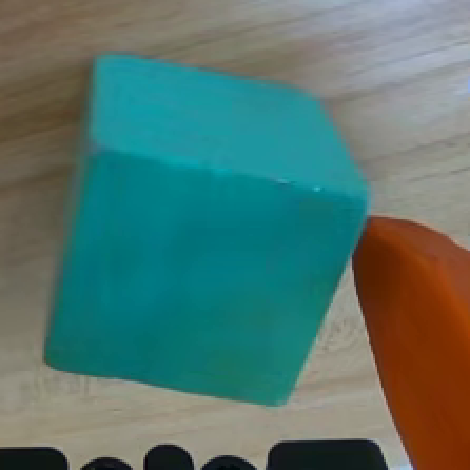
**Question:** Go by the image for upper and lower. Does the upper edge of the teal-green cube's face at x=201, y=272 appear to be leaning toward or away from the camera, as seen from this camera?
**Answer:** toward

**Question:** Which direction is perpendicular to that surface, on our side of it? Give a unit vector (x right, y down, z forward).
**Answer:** [0.14, 0.50, -0.85]

